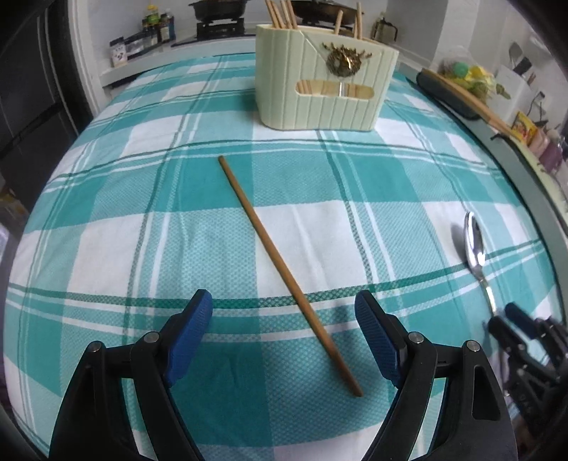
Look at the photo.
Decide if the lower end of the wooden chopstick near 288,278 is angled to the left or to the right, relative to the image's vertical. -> To the right.
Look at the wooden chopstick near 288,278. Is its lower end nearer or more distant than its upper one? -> Nearer.
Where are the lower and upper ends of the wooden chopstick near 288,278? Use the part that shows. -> 360,396 and 219,156
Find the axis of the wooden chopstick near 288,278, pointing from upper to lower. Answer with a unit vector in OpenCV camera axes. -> x=0.48, y=0.75, z=-0.46
